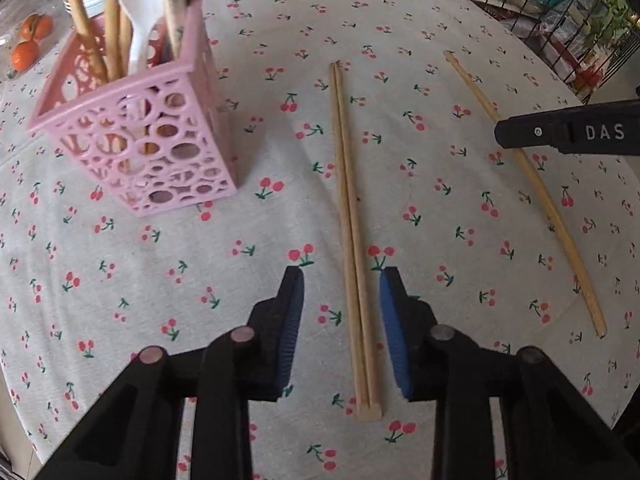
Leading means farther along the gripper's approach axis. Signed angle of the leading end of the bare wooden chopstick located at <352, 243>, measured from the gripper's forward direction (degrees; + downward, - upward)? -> -50
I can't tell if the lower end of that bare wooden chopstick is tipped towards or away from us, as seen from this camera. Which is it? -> Towards us
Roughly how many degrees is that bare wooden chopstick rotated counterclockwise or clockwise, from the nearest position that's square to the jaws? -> Counterclockwise by 6 degrees
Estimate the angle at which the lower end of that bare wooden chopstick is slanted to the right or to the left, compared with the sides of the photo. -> To the right by 6 degrees
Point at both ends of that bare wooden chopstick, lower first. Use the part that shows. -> <369, 421> and <333, 63>
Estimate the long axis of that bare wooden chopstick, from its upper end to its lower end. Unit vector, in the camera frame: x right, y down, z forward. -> [0.06, 0.96, -0.29]
